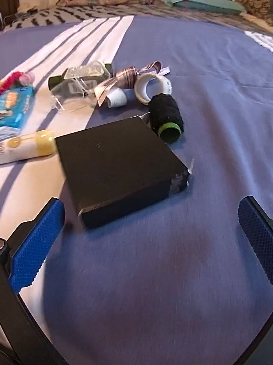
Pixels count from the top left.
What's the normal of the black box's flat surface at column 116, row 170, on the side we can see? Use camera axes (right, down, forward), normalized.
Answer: (0.02, -0.63, -0.78)
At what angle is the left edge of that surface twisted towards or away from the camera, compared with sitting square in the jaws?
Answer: Towards the camera by 3°
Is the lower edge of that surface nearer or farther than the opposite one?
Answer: Nearer
